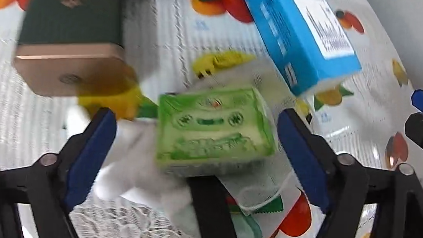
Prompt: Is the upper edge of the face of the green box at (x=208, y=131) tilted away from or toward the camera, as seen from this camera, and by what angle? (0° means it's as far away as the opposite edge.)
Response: away from the camera by 25°

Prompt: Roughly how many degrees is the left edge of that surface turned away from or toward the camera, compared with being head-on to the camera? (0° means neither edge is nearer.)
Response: toward the camera by 1°

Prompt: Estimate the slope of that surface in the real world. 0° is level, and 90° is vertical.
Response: 20°

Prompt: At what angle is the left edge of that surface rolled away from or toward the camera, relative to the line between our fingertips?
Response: away from the camera by 2°

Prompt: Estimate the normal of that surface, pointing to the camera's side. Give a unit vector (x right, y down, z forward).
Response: (0.02, -0.47, -0.89)

